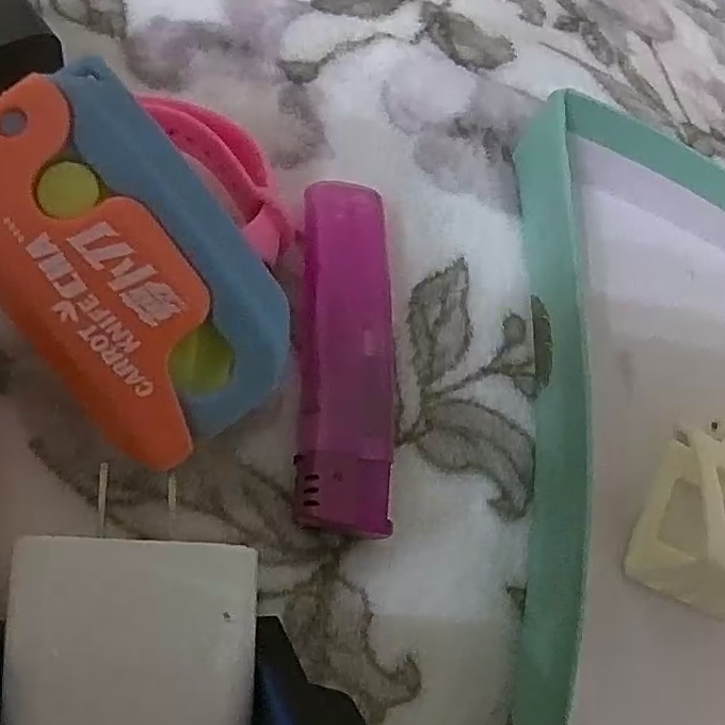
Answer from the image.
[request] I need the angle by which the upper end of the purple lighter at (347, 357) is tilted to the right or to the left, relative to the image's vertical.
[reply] 2 degrees to the right
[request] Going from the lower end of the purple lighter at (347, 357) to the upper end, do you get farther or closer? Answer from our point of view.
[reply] farther
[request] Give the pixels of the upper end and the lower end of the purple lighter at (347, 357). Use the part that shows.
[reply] (347, 181) and (335, 533)
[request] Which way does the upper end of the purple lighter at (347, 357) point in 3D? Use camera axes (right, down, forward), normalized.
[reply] [0.04, -0.91, 0.41]
